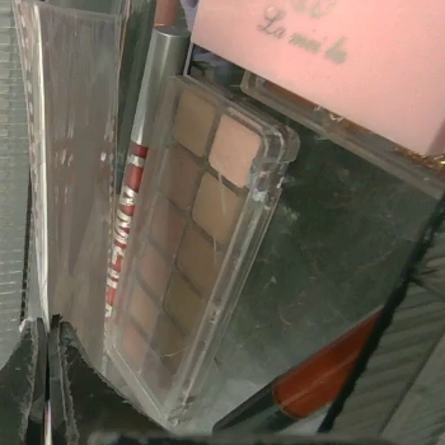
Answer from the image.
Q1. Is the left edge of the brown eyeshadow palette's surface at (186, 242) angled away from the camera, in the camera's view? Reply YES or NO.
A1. YES

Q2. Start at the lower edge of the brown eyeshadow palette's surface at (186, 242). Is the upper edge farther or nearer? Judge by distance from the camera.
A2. nearer

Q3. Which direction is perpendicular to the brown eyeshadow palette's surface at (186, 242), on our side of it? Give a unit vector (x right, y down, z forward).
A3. (-0.78, 0.12, -0.62)

